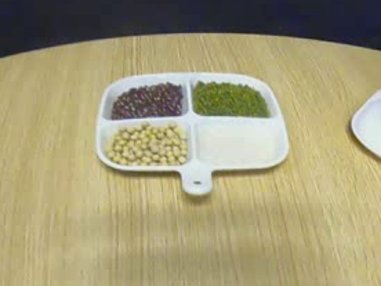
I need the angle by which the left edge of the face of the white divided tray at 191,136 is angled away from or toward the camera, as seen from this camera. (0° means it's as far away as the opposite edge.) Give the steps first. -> Normal (right, down, forward): (-0.02, -0.71, -0.71)
Result: away by 2 degrees
